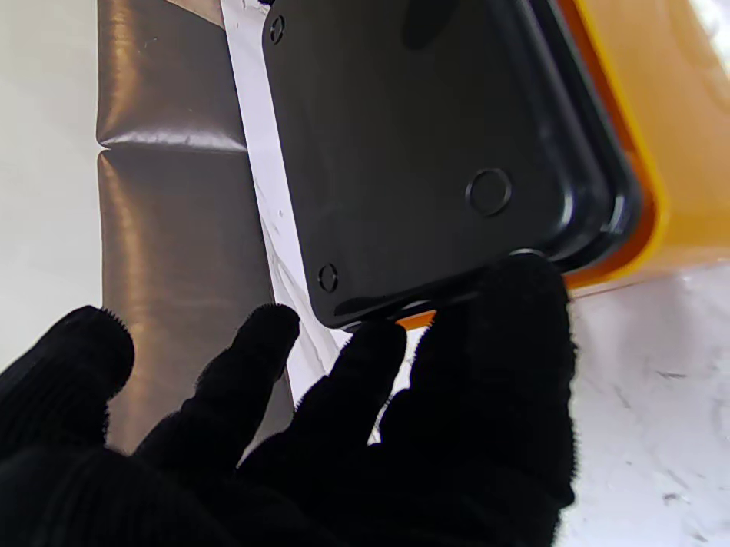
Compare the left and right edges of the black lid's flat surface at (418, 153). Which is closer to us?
The right edge
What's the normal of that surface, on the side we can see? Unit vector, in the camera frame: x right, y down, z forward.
x=-0.72, y=0.02, z=-0.69
